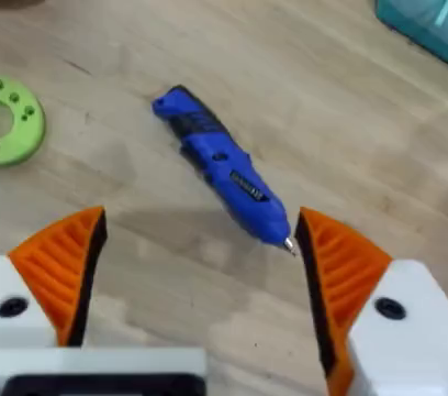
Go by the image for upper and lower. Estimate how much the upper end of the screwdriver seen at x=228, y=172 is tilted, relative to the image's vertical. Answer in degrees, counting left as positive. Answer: 36
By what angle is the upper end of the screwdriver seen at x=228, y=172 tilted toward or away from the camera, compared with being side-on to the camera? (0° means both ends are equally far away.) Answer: Toward the camera by 4°
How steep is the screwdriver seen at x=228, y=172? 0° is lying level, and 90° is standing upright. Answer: 2°
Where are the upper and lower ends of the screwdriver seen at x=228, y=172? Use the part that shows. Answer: x=168, y=89 and x=290, y=255
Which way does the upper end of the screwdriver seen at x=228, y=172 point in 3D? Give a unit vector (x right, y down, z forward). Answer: (-0.59, -0.80, -0.10)
